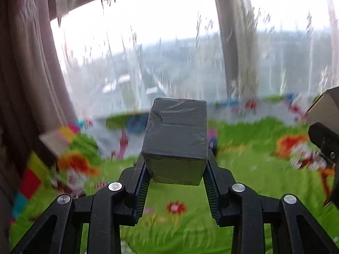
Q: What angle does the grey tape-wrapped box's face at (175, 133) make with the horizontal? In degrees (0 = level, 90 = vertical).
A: 31°.
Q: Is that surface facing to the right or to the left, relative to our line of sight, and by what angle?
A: To the left by 1°.
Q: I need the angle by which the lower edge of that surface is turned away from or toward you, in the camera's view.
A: Toward me by 30°.
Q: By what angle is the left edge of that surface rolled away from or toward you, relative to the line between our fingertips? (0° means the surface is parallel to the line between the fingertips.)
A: Away from me by 1°.
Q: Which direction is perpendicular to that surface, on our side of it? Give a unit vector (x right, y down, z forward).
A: (-0.04, -0.54, -0.84)
